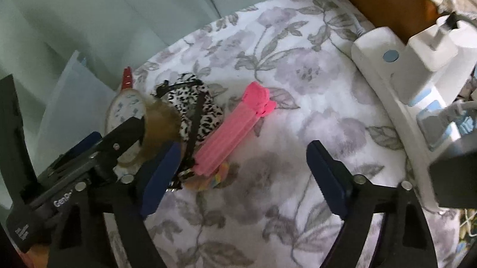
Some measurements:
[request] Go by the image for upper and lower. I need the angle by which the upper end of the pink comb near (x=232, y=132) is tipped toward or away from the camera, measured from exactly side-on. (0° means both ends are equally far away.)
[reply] toward by 2 degrees
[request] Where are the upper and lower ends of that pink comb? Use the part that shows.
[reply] (x=268, y=89) and (x=195, y=174)
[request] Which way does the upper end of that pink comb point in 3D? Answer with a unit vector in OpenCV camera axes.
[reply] [0.65, -0.76, -0.02]
